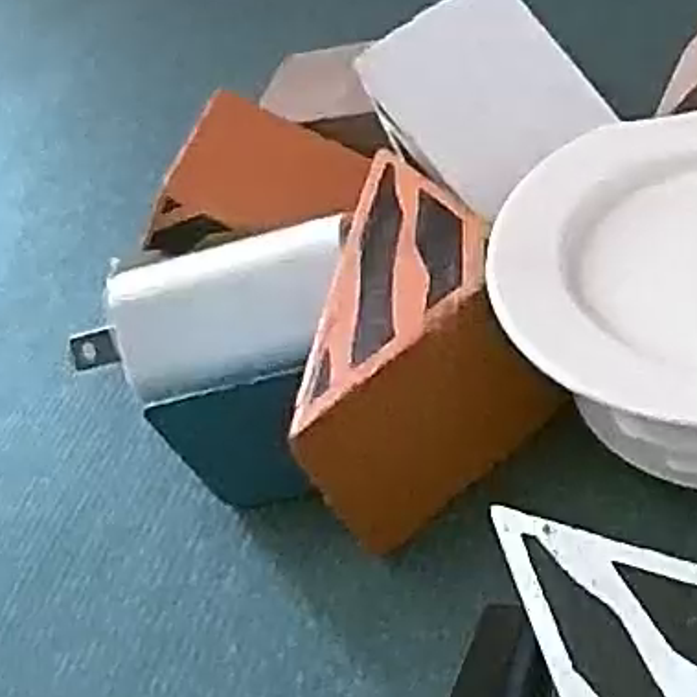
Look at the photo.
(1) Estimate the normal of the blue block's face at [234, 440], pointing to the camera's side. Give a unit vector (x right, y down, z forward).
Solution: x=-0.14, y=0.70, z=-0.70
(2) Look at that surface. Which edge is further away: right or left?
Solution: The left edge.
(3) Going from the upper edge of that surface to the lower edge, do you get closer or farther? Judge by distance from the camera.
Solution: Farther.
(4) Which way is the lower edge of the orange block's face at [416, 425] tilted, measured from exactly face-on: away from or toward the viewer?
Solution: Away from the viewer.
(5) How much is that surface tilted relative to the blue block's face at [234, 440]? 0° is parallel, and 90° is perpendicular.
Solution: 36 degrees.
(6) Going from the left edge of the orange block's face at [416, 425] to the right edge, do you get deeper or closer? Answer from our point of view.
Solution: Deeper.
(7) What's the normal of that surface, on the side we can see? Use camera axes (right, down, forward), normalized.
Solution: x=0.42, y=0.46, z=-0.78
